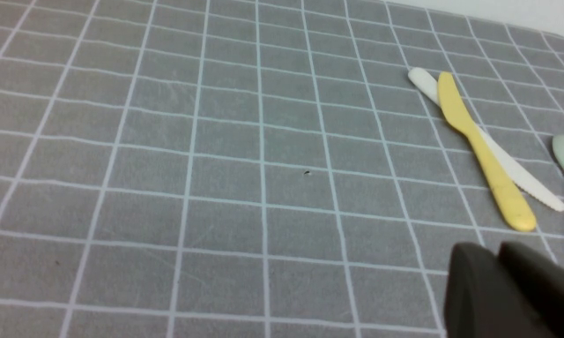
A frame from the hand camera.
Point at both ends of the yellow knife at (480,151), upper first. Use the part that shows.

(436,76) and (528,231)

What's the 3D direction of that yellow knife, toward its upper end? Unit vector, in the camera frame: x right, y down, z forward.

(-0.12, -0.70, 0.70)

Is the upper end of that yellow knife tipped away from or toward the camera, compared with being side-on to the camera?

away

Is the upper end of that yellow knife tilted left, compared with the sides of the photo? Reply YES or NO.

YES

